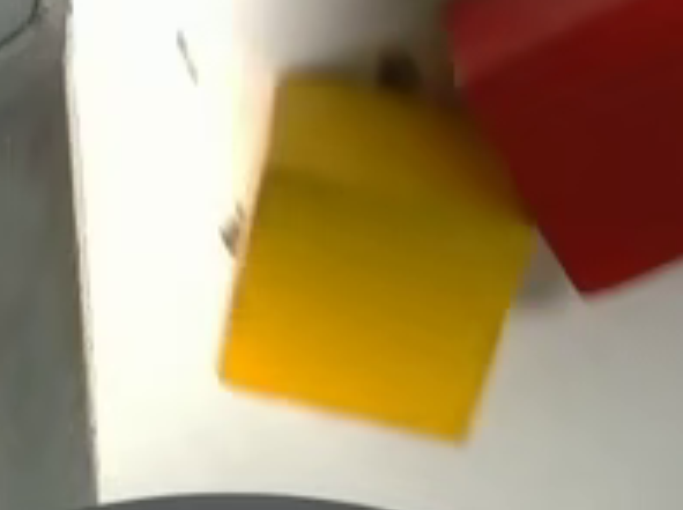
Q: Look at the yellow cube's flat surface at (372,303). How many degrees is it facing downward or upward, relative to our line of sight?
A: Down by 30°
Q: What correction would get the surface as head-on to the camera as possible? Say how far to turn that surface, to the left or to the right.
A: Turn it left by 1°
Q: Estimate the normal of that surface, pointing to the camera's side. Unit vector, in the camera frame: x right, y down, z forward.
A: [0.00, 0.48, -0.88]
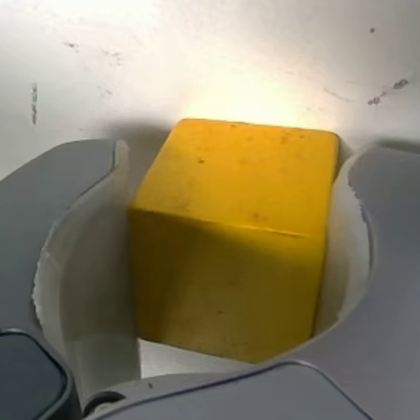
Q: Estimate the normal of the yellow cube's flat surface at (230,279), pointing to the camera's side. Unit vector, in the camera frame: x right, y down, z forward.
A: [-0.23, 0.48, -0.85]
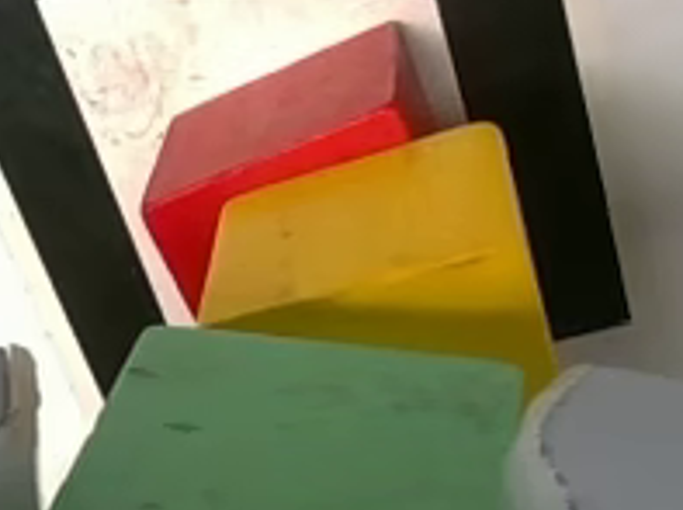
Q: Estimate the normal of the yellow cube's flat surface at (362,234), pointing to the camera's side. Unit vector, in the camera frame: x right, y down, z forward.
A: [-0.28, -0.83, -0.48]
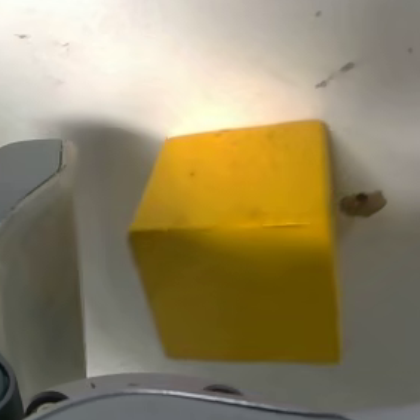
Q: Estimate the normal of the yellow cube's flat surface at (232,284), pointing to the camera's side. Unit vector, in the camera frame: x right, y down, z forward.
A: [-0.08, 0.56, -0.83]
